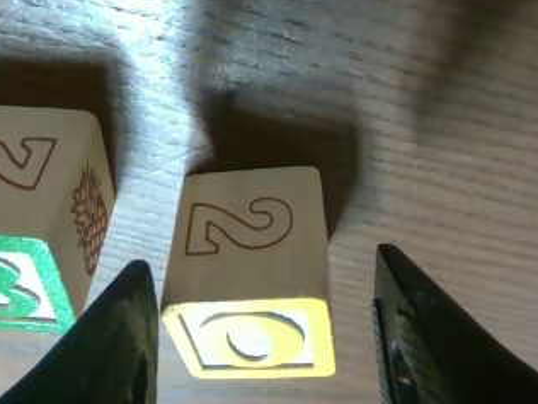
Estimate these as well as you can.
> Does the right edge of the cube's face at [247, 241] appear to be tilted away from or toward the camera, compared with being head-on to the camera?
Toward the camera
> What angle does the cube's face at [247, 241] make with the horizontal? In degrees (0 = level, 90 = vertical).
86 degrees
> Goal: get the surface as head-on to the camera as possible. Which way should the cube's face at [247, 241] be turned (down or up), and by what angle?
Turn it 40 degrees down
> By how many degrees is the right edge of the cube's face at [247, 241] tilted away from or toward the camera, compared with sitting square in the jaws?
6 degrees toward the camera
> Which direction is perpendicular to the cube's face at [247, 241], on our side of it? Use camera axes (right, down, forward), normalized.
x=-0.08, y=-0.69, z=-0.72
